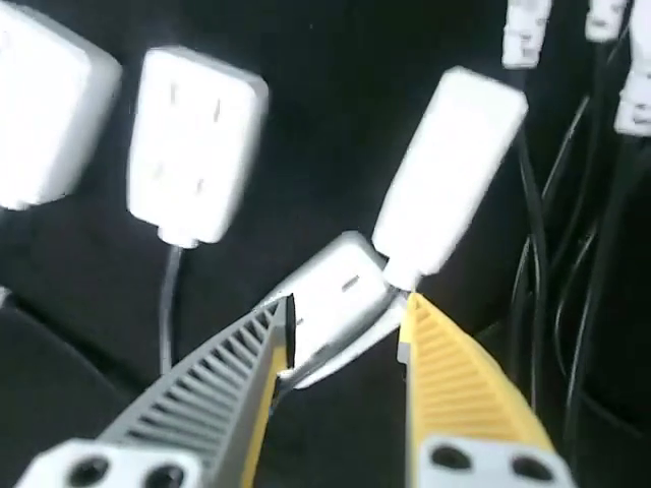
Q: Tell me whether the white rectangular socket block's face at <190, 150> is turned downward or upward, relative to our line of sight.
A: Down
